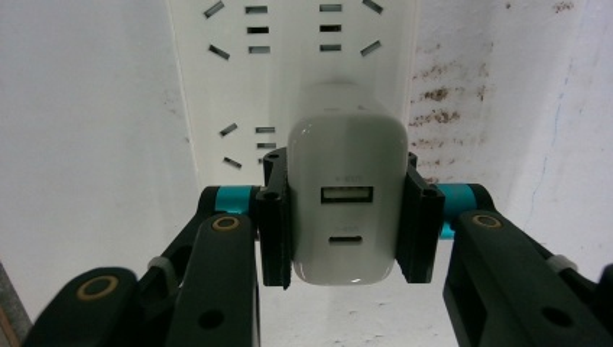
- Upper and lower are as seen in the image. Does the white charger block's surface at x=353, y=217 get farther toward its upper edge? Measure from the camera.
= No
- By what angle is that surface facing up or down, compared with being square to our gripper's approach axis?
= Down by 1 deg
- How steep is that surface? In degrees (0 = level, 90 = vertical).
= 4 deg
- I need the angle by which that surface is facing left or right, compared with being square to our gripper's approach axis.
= Right by 1 deg
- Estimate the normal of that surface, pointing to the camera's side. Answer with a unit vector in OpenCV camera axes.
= (0.03, 0.33, -0.95)
